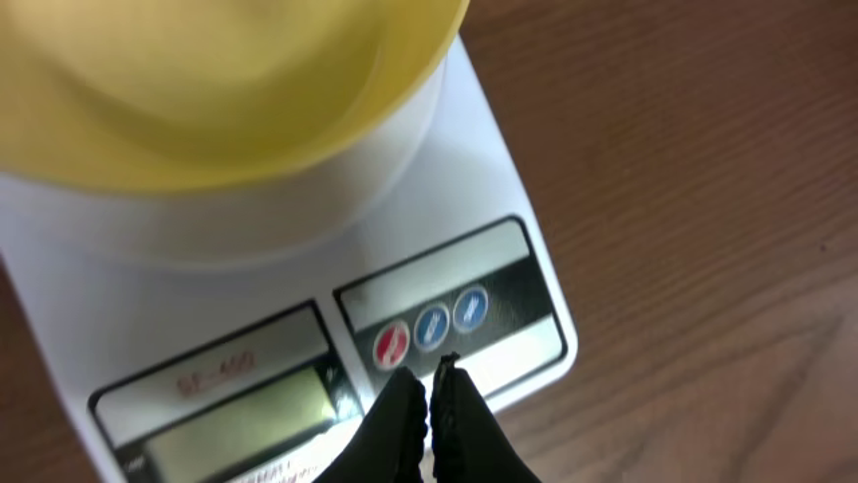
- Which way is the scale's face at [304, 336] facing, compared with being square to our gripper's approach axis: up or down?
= Up.
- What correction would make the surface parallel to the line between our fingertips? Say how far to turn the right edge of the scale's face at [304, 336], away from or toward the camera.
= Turn it toward the camera by 14°.
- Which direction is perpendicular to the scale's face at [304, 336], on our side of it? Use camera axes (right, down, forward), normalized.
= [0.23, 0.01, -0.97]
